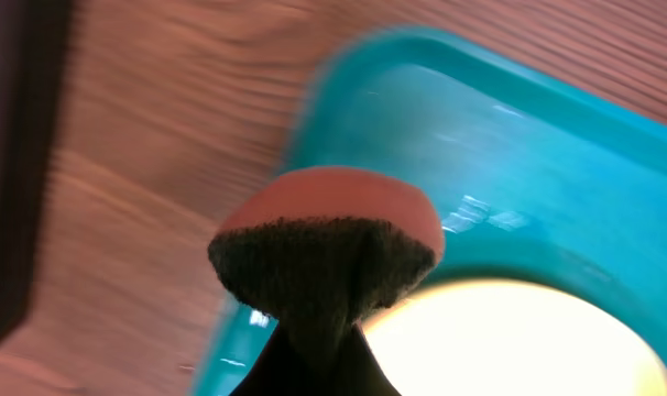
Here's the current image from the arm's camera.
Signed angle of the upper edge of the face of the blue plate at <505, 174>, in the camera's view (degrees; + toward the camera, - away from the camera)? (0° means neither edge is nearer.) 11
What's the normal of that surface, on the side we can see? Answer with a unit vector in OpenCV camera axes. [-0.09, 0.23, -0.97]
